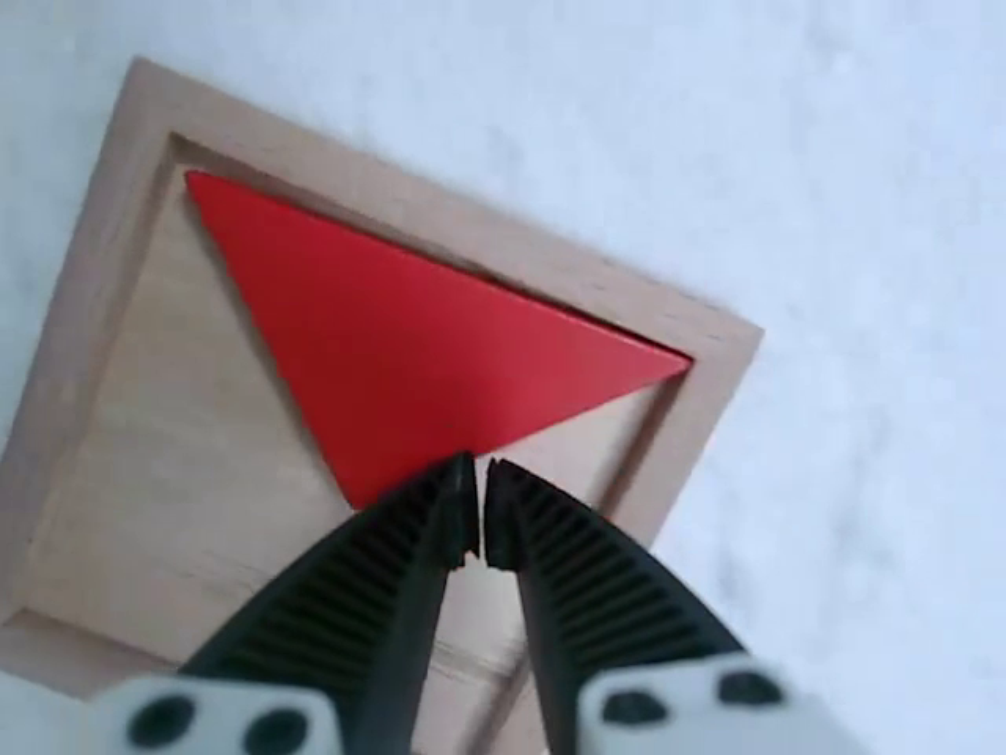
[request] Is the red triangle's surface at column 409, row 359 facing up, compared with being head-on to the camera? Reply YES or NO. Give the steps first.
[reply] Normal (right, down, forward): x=-0.04, y=0.21, z=-0.98
Result: NO
